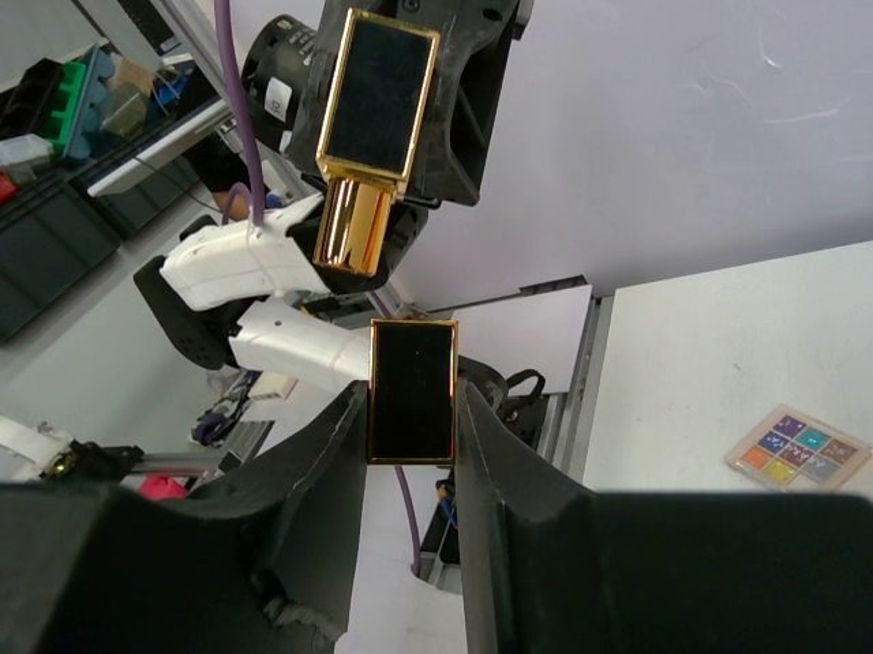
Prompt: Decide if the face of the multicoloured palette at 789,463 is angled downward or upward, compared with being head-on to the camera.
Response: up

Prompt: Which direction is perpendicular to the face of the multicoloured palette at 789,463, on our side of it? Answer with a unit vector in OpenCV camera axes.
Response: x=-0.48, y=-0.70, z=-0.53

